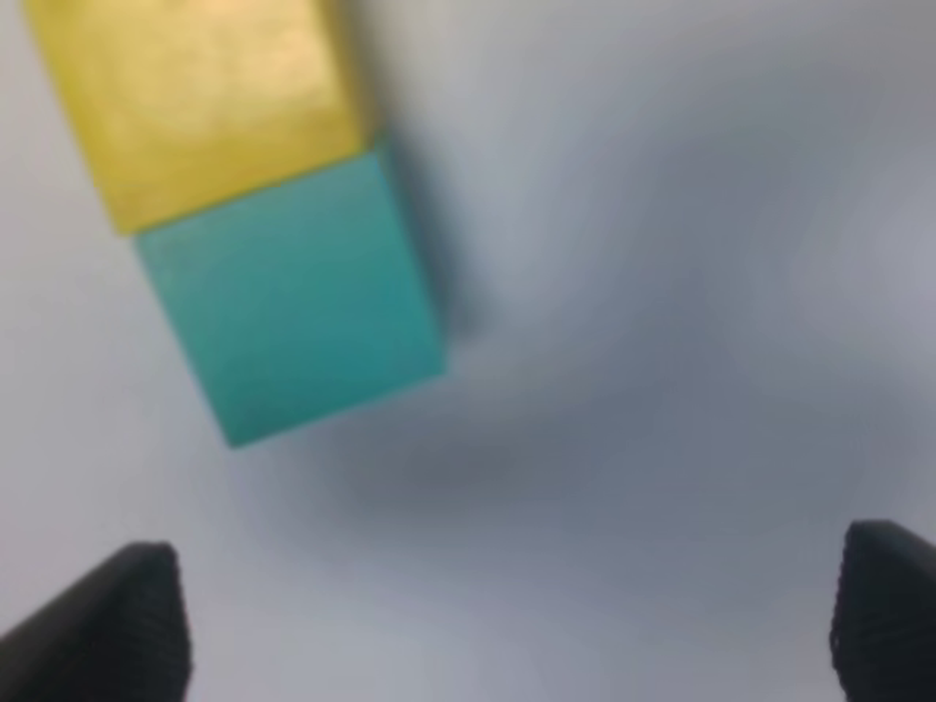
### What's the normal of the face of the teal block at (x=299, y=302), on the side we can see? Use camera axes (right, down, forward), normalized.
[0.10, 0.31, -0.95]

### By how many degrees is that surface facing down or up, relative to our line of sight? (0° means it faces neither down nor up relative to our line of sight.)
15° down

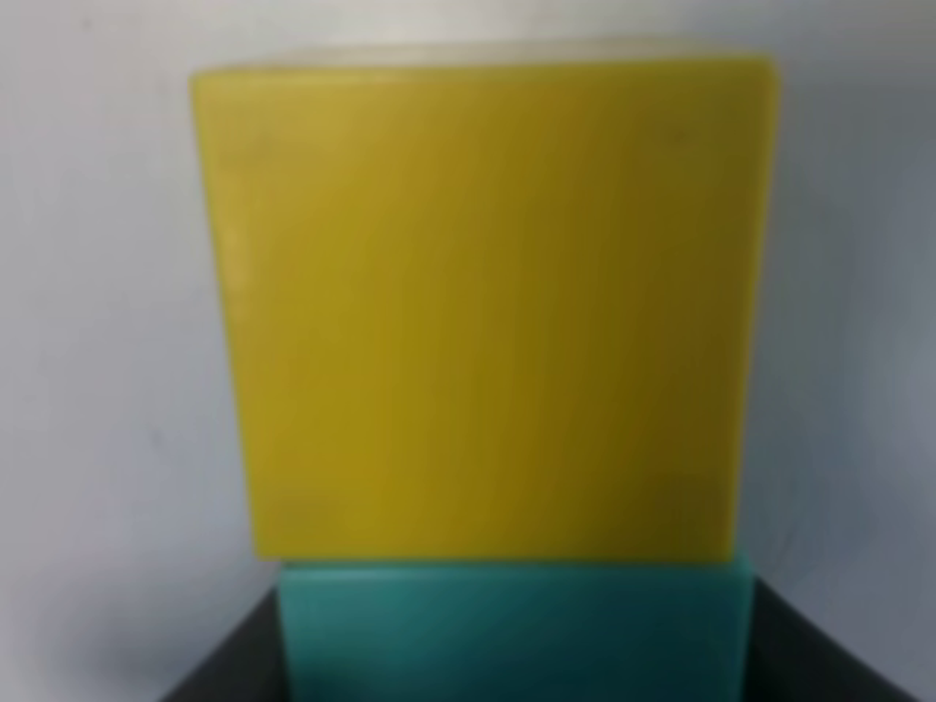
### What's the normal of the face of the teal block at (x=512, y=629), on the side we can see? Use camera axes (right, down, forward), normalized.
[-0.03, 0.34, -0.94]

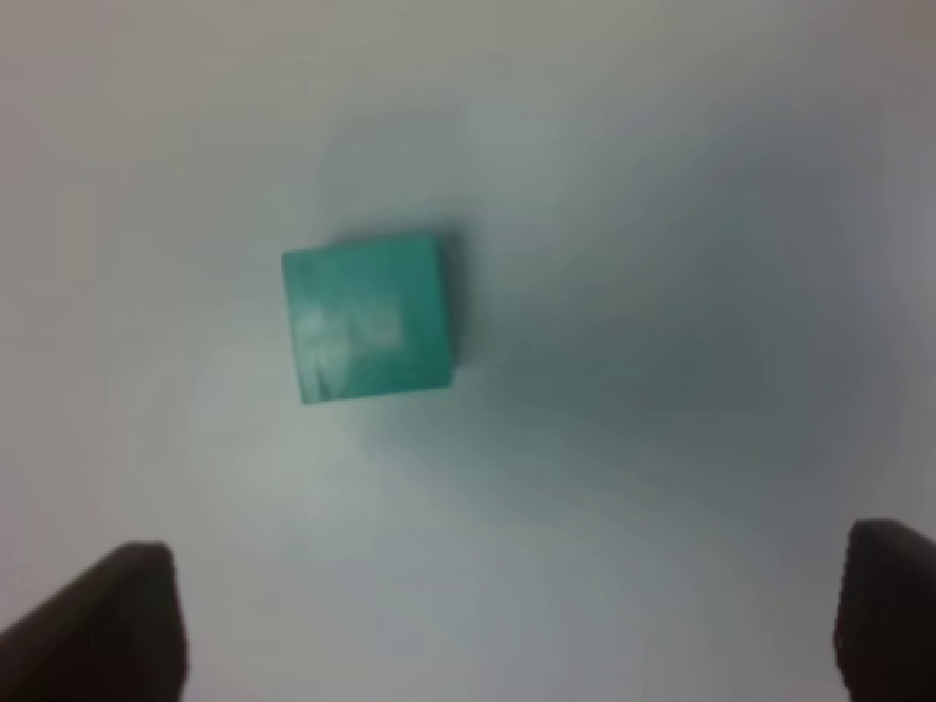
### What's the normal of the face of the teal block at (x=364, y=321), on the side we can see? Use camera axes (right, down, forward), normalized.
[-0.13, -0.01, -0.99]

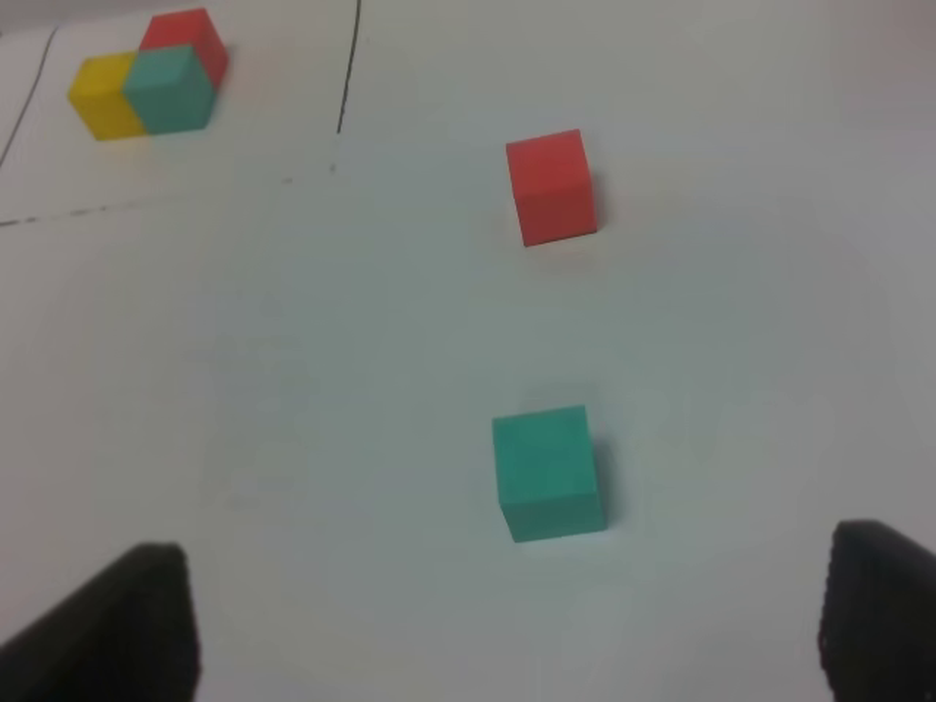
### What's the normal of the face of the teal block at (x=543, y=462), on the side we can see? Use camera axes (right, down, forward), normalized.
[-0.20, -0.60, -0.77]

